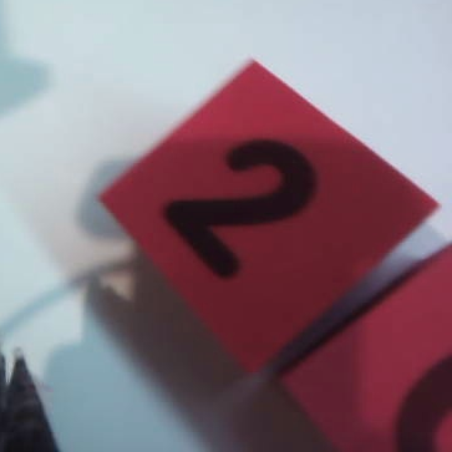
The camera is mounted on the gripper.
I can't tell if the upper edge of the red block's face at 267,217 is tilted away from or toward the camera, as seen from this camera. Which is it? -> away
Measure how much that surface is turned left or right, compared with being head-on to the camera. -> 0 deg
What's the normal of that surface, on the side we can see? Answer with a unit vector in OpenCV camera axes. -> (-0.06, -0.23, -0.97)
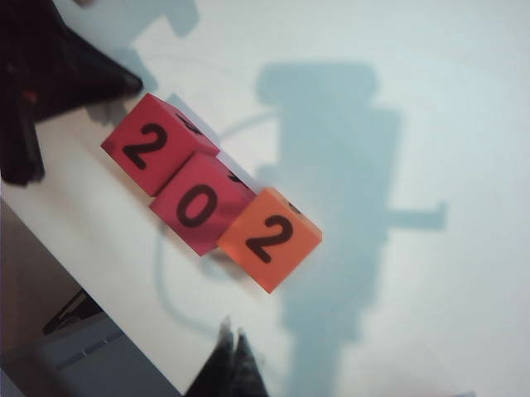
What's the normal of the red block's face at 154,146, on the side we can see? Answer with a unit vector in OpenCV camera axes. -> (-0.16, 0.02, -0.99)
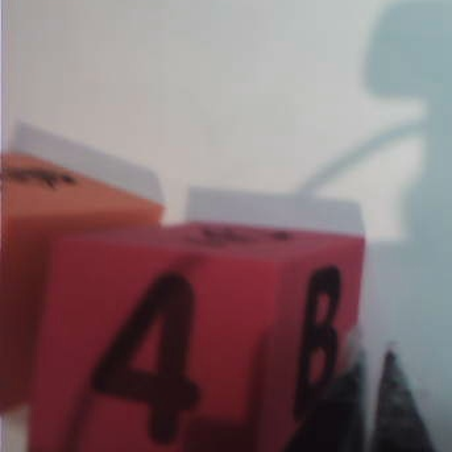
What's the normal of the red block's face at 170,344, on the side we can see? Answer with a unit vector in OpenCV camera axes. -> (-0.49, 0.06, -0.87)
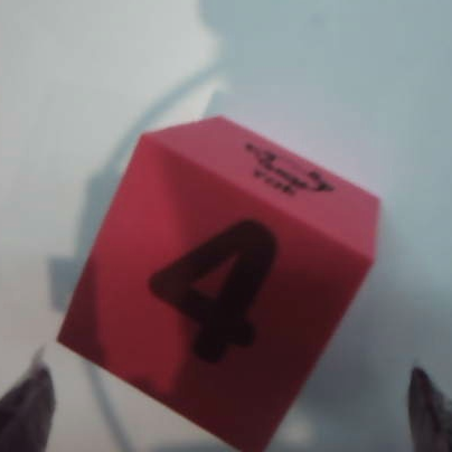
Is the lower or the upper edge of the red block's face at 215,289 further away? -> lower
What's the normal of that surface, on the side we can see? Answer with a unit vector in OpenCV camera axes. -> (-0.30, 0.25, -0.92)
